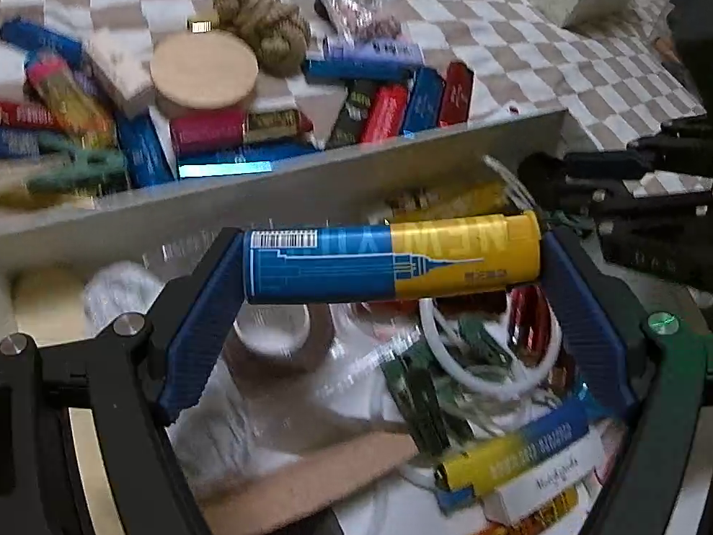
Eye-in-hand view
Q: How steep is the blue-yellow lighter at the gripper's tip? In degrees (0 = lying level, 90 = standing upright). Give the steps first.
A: Ends: left (242, 269); right (542, 245)
Axis, right to left (right, down, forward): x=-1.00, y=0.07, z=0.02
Up: x=0.29, y=-0.38, z=-0.88
Result: 20 deg
